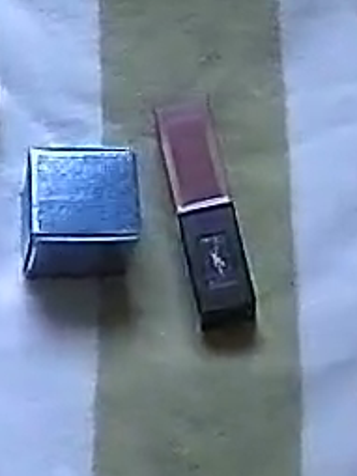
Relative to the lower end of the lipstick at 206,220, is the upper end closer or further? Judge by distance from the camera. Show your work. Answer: Ends: upper 177,108; lower 234,332
Axis, lower to upper (right, down, forward): x=-0.23, y=-0.92, z=0.33
Result: further
